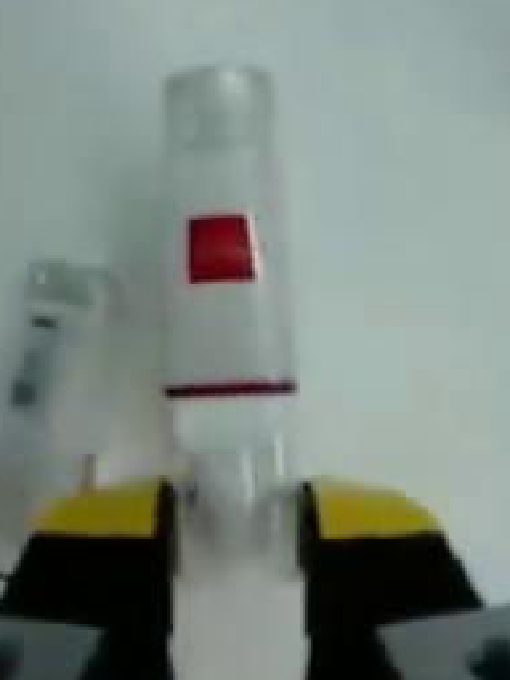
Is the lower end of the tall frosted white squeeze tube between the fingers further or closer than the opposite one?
closer

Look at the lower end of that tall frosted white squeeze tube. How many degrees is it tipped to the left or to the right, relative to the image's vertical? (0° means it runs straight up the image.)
right by 3°

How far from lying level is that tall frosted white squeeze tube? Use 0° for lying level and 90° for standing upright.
3°

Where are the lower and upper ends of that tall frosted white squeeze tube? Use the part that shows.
(x=241, y=556) and (x=214, y=67)

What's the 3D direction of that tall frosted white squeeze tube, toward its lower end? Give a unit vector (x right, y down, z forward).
[0.07, 0.98, -0.18]

